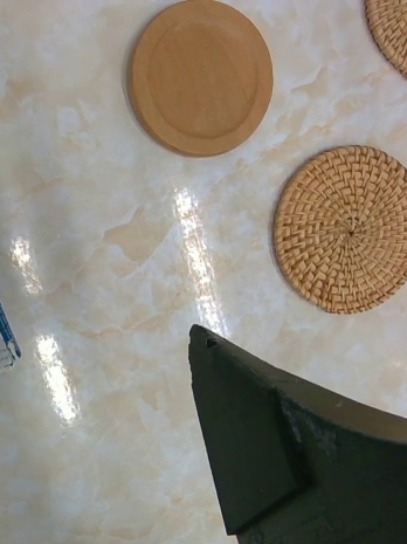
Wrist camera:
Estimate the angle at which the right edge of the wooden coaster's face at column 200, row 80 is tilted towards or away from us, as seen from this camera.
Away by 26°.

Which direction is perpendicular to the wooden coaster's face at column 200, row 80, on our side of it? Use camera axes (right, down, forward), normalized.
[0.45, 0.07, -0.89]

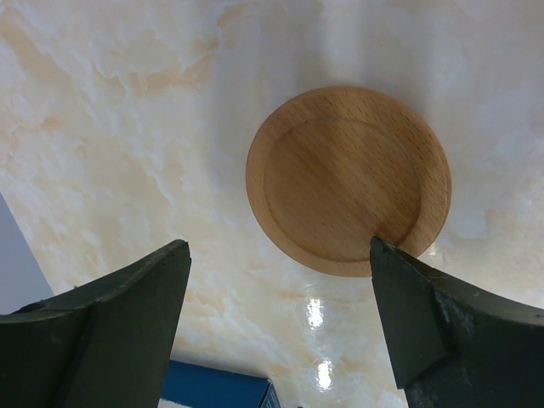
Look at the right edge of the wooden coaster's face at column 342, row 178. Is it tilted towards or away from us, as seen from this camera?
Towards.

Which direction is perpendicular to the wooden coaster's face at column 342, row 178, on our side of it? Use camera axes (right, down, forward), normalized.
[-0.39, 0.40, -0.83]

